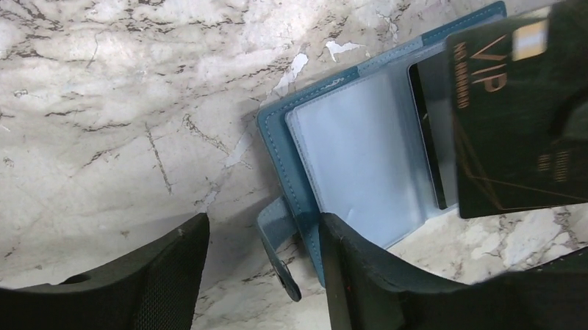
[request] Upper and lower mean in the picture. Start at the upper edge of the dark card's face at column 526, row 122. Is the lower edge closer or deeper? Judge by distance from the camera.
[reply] deeper
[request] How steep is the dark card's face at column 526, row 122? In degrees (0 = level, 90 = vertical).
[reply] 39°
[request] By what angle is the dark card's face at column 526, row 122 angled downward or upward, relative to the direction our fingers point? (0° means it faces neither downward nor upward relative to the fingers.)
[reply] 19° upward
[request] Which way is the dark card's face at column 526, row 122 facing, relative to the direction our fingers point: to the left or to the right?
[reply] to the left
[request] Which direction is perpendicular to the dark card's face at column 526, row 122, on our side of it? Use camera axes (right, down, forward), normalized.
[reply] x=-0.25, y=0.45, z=-0.86
